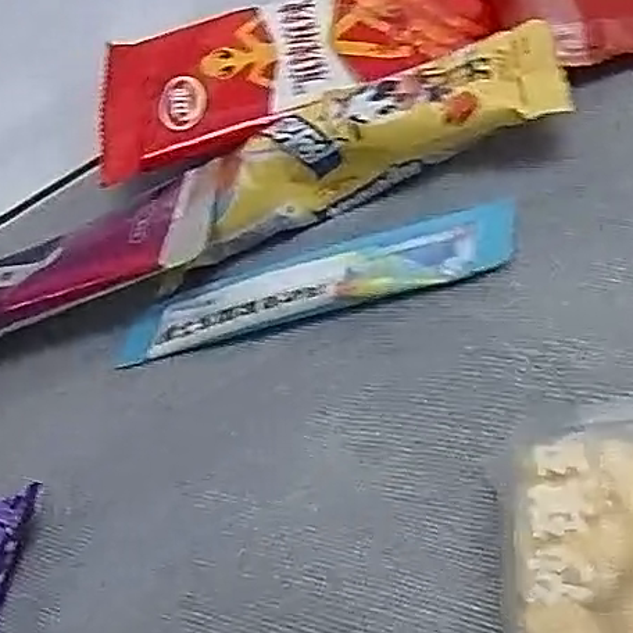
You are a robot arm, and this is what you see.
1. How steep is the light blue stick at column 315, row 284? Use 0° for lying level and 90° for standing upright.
1°.
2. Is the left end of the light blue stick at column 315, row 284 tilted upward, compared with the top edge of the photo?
No.
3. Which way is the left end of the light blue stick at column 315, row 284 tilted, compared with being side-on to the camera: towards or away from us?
Away from us.
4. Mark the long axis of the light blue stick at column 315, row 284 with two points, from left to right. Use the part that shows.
column 114, row 347 and column 519, row 228
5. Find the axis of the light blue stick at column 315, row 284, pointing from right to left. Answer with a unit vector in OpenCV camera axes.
(-0.90, 0.25, 0.35)
